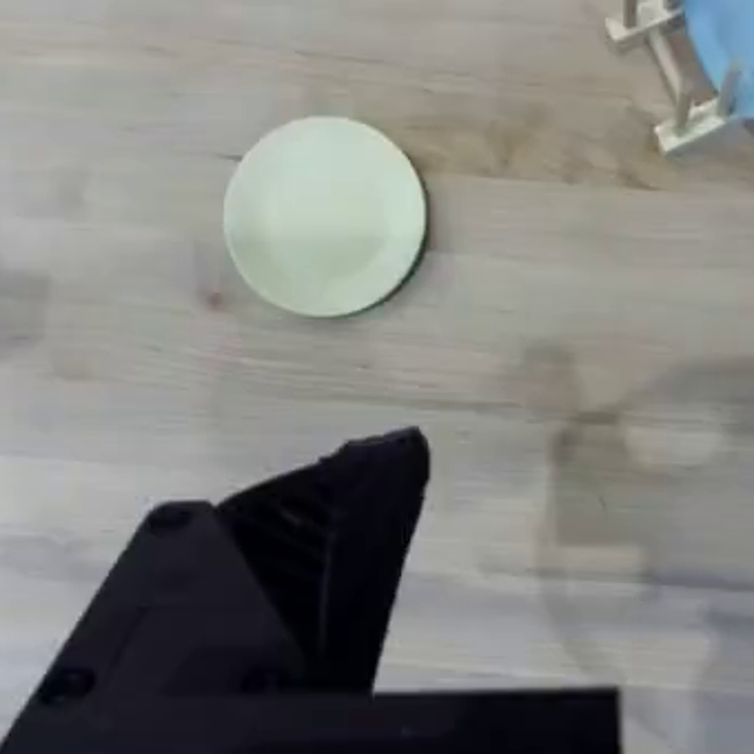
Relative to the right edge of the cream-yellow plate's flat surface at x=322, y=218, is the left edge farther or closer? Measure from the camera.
farther

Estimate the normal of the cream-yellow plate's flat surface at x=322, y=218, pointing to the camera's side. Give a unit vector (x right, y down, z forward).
[-0.28, -0.03, -0.96]

